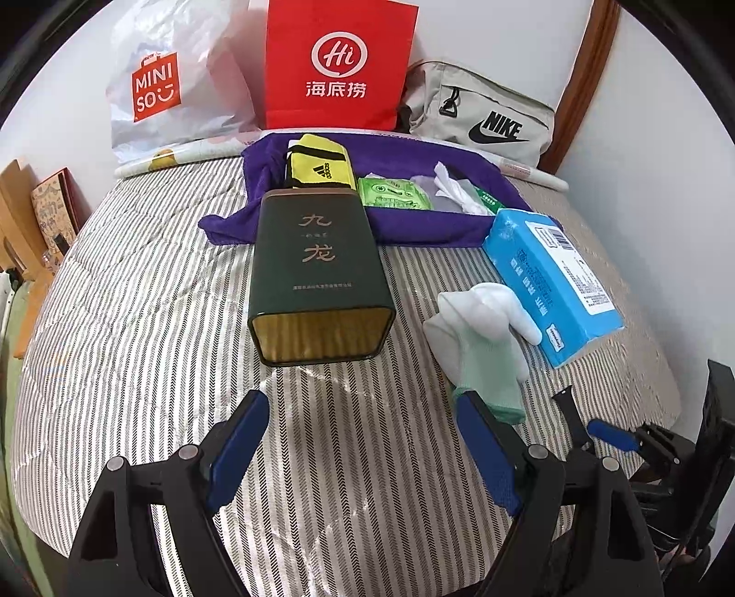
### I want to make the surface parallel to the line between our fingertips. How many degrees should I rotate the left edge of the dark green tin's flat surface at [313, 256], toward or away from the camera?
turn it 7 deg away from the camera

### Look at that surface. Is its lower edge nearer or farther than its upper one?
nearer

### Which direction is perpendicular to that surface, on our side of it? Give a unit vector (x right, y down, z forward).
(0.15, -0.61, -0.78)

